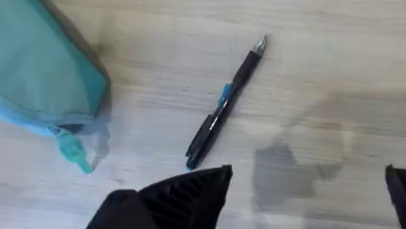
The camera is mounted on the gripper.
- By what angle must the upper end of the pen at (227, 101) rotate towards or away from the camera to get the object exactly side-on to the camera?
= turn it 6 degrees away from the camera
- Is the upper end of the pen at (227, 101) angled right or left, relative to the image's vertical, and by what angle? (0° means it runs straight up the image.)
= 31 degrees right
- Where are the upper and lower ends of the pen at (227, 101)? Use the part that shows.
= (266, 35) and (187, 167)
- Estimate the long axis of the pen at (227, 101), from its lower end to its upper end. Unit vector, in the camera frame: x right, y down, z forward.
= [0.50, -0.85, -0.16]
